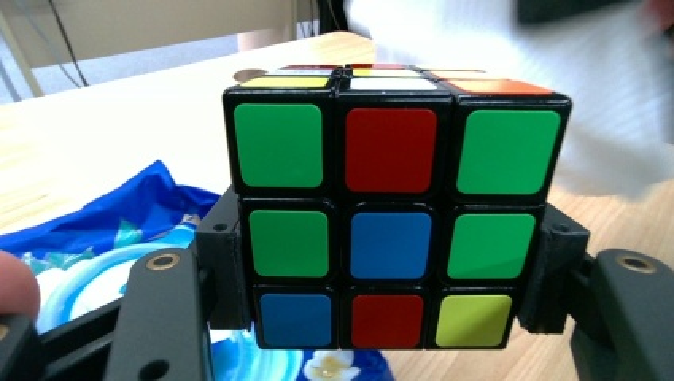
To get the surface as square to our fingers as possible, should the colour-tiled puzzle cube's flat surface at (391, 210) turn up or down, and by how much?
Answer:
turn it up by 4 degrees
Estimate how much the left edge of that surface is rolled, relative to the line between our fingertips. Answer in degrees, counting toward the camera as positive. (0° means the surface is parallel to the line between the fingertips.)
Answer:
-4
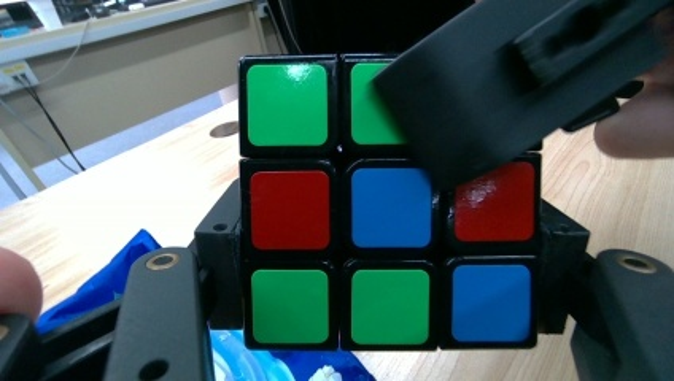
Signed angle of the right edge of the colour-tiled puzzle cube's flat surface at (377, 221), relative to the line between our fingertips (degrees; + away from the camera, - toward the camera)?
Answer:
-3
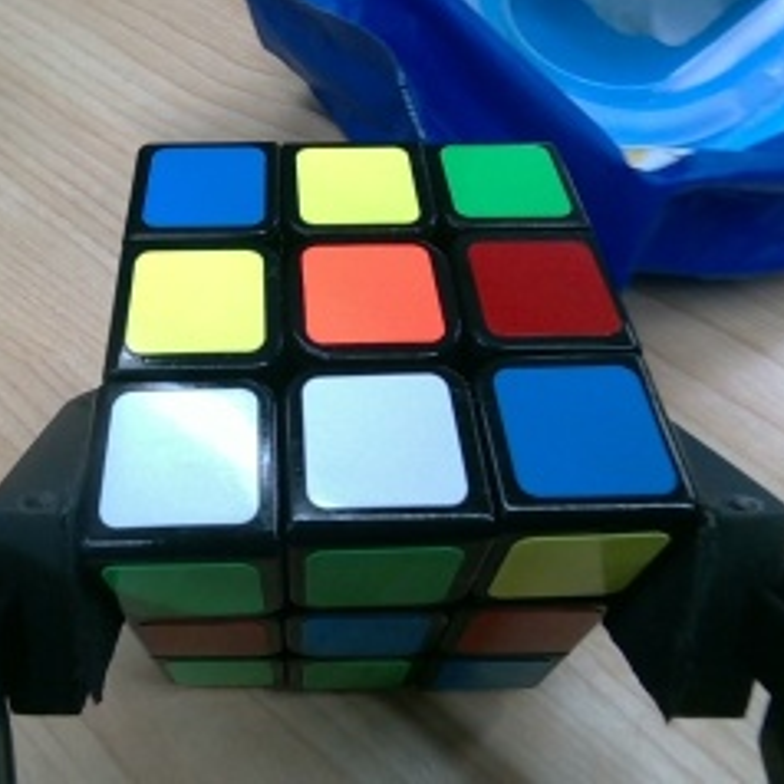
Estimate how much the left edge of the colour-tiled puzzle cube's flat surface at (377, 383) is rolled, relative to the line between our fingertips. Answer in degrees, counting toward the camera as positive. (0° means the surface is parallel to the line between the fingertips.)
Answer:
-2
